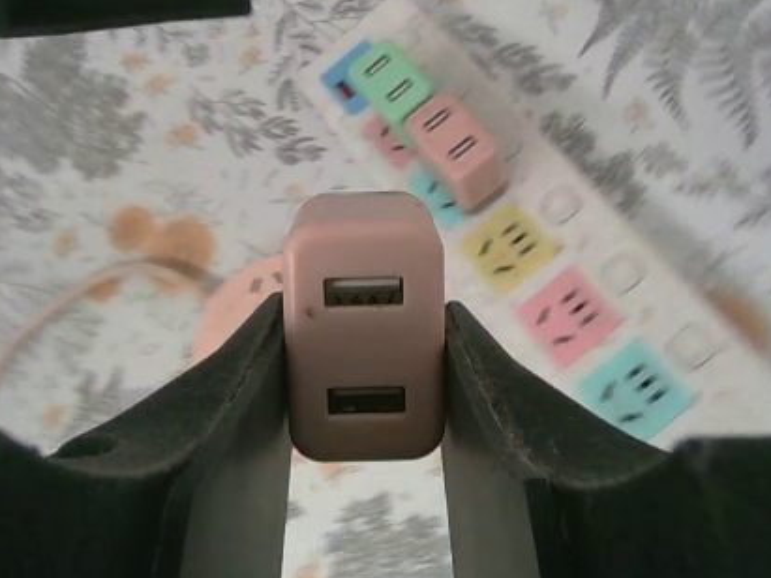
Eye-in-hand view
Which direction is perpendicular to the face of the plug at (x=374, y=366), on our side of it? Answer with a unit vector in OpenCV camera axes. (0.01, 0.28, -0.96)
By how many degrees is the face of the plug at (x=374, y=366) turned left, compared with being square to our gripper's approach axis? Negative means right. 0
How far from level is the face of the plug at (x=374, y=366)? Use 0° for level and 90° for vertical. 34°
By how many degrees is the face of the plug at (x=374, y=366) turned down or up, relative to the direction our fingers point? up by 38°
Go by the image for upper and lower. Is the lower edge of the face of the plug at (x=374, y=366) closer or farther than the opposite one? farther
